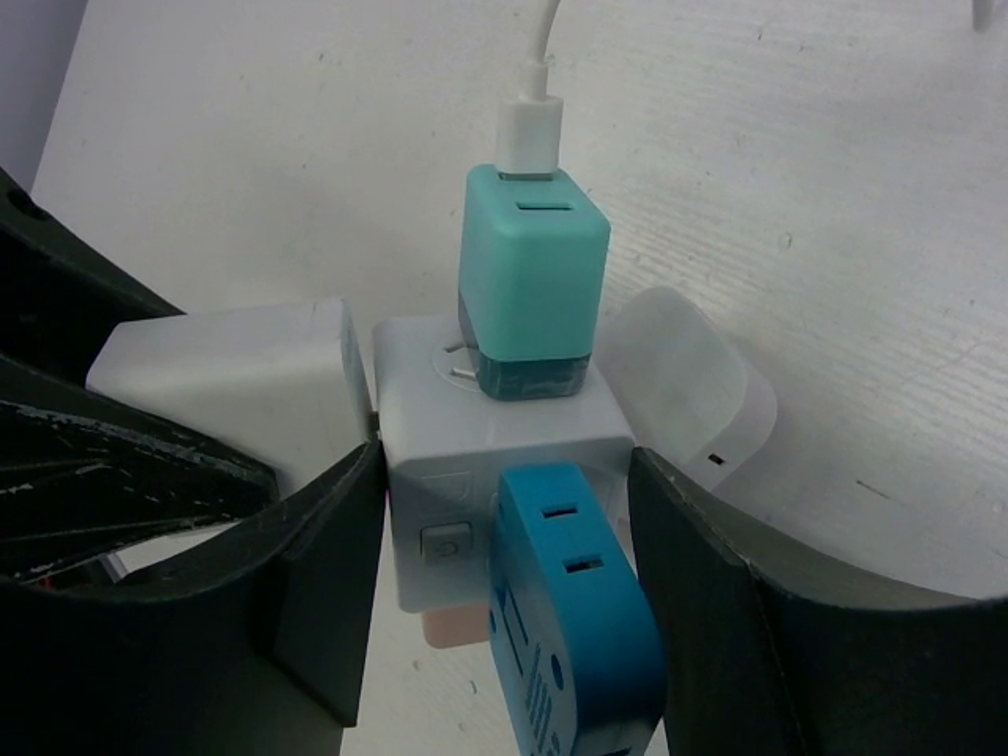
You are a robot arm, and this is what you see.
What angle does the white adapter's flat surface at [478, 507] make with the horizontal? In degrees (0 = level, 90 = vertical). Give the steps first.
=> Normal (right, down, forward): x=0.16, y=0.47, z=-0.87
Up: x=-0.56, y=-0.11, z=-0.82
Result: 55 degrees
